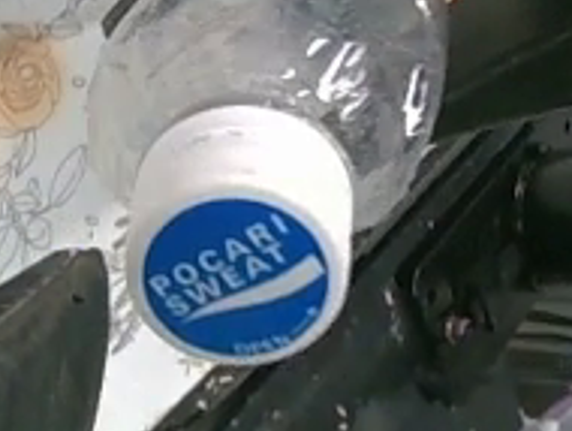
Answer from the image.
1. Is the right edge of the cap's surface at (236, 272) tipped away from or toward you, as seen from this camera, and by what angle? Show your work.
Normal (right, down, forward): [-0.02, 0.48, -0.88]
Result: Toward me by 4 degrees.
